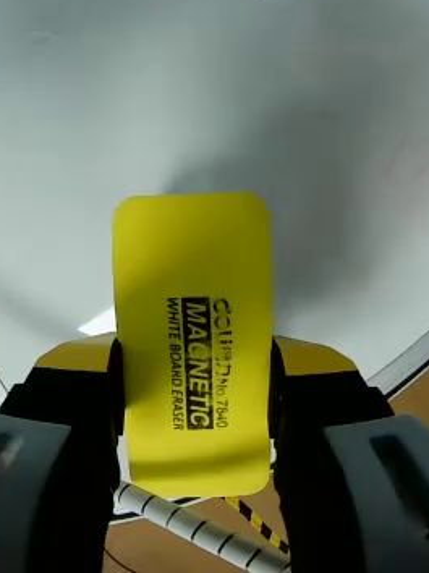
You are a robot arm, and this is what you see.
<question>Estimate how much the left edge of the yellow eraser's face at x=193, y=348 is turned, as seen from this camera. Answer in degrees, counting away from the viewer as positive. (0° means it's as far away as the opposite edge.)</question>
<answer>-1</answer>
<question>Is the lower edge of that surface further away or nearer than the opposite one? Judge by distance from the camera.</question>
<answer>further away</answer>
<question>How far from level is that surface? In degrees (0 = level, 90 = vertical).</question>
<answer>6 deg</answer>
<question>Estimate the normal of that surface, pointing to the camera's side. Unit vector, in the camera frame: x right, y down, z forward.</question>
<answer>x=0.07, y=0.07, z=-0.99</answer>
